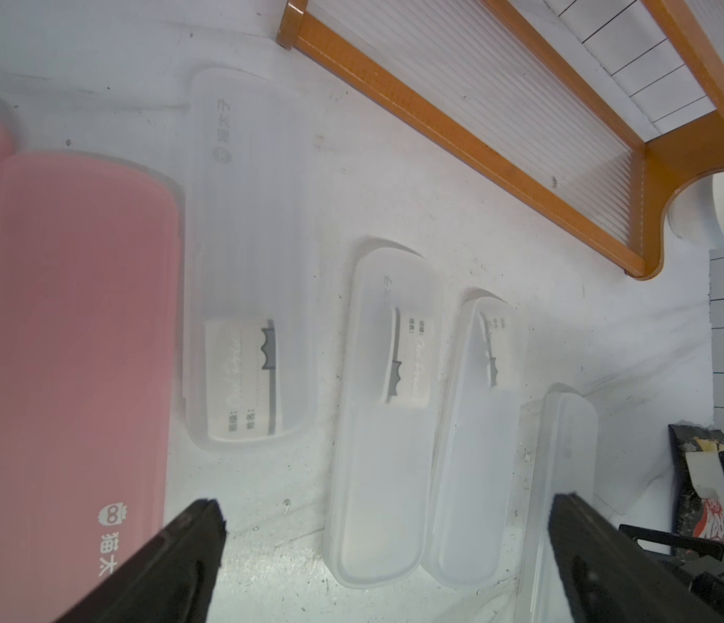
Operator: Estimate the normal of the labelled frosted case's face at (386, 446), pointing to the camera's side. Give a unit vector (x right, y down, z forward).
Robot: (0.49, -0.11, -0.86)
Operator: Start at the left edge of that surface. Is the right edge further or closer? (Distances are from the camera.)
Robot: Further
